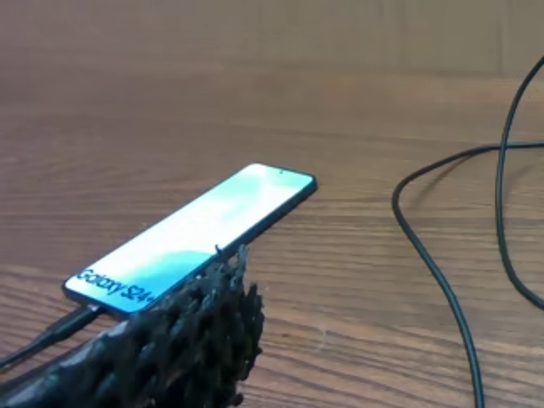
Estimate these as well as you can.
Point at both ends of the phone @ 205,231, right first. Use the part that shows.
307,168 and 77,310
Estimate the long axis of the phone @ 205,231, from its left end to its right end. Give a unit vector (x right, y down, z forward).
x=0.74, y=-0.50, z=0.44
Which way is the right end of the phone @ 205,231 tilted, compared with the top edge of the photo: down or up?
up
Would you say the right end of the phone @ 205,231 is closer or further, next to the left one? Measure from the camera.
further
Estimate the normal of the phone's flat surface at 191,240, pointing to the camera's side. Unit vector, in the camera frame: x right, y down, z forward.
x=-0.25, y=-0.82, z=-0.52
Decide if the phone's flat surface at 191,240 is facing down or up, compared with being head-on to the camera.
up
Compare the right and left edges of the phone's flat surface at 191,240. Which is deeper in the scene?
left
